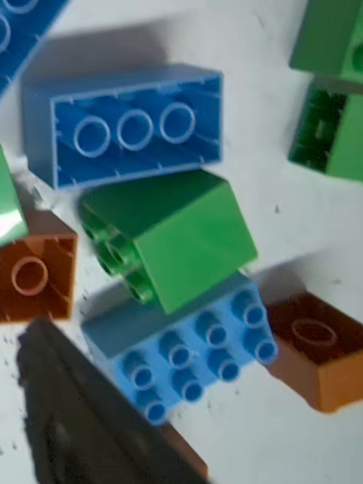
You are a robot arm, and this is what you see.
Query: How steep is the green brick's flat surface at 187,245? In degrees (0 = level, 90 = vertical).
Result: 1°
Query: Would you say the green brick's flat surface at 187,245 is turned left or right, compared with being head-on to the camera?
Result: right
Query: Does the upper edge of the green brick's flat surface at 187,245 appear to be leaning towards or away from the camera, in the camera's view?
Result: towards the camera
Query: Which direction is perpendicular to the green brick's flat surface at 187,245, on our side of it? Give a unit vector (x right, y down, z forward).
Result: [0.60, 0.41, -0.69]
